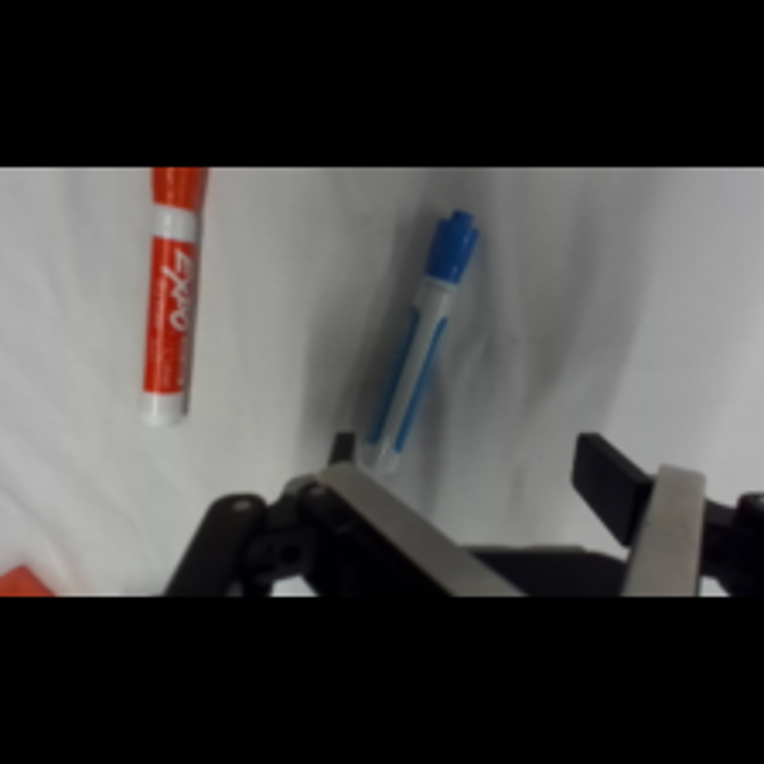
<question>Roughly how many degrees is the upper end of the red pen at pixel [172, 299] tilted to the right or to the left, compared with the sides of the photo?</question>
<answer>3 deg right</answer>
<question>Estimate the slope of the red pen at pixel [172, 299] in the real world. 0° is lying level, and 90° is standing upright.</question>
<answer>3 deg</answer>
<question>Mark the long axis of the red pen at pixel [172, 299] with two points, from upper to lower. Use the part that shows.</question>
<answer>[180, 162] and [165, 424]</answer>
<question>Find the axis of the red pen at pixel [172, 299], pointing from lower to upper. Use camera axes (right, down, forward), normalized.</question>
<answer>x=0.16, y=-0.97, z=-0.19</answer>
